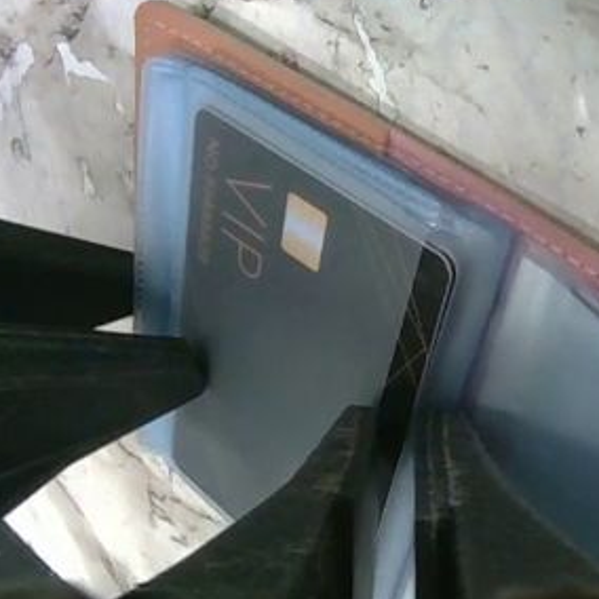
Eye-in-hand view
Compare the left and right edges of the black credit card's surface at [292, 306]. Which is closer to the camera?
right
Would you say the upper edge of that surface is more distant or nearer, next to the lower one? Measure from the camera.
nearer
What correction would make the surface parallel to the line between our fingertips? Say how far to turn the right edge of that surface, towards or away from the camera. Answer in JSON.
{"turn": "away", "degrees": 38}
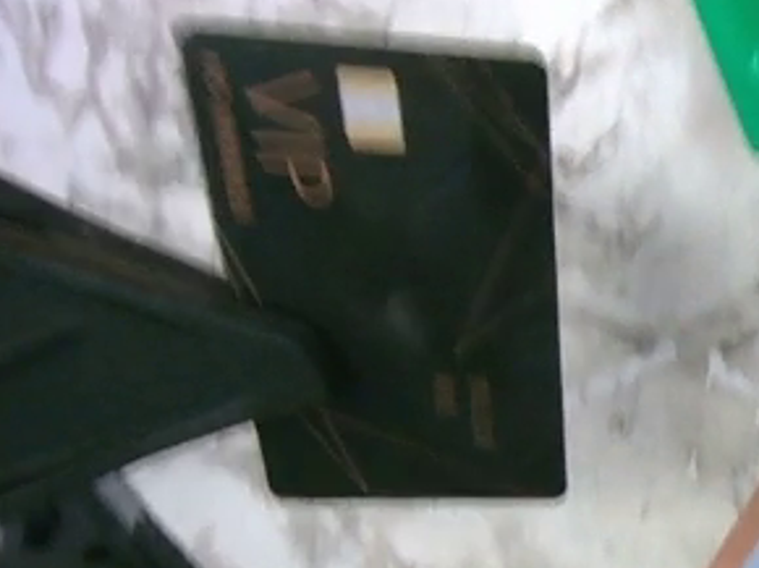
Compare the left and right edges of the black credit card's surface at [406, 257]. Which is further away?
left
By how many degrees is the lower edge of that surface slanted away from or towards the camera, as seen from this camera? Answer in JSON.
{"direction": "away", "degrees": 18}
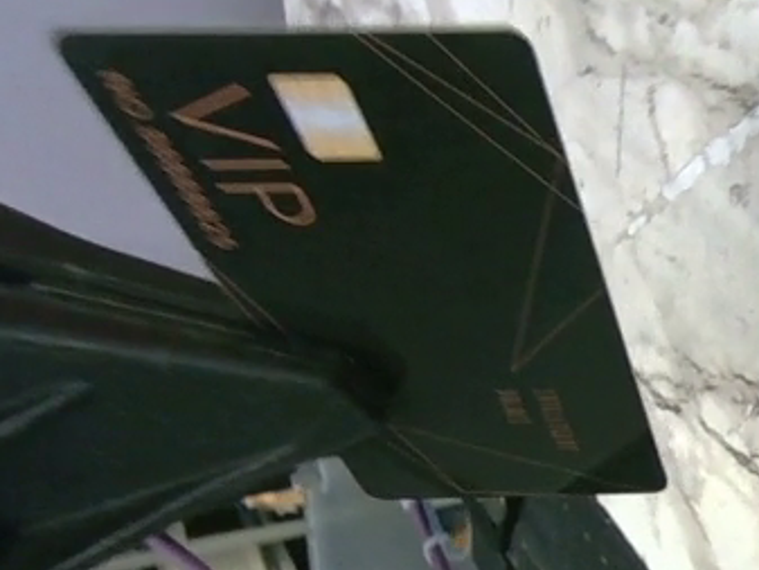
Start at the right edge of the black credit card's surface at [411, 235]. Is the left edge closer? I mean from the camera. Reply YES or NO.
NO
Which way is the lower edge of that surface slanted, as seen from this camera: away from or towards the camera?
away
